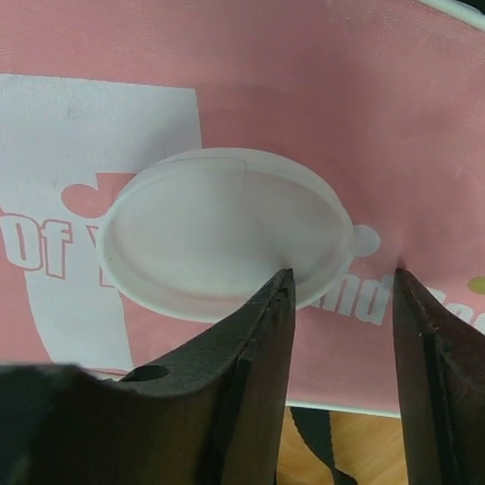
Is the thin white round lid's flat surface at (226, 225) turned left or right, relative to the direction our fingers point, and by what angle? 0 degrees
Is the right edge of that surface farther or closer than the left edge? Closer
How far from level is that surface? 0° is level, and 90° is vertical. 3 degrees
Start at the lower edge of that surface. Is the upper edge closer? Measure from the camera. Yes
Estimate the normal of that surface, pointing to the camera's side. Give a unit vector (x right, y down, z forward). x=-0.16, y=0.62, z=-0.77
